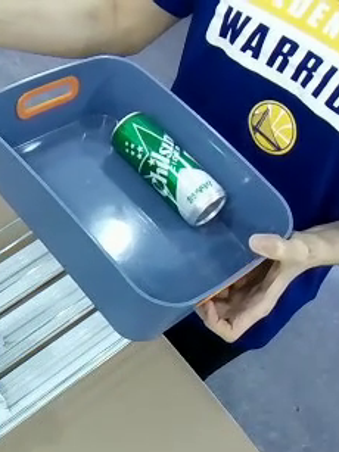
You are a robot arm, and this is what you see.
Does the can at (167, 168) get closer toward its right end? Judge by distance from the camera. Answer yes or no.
yes

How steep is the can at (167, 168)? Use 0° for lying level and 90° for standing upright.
0°

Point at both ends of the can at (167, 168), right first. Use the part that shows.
(215, 216) and (118, 122)

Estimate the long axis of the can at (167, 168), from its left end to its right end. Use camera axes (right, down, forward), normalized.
(0.64, 0.69, -0.32)

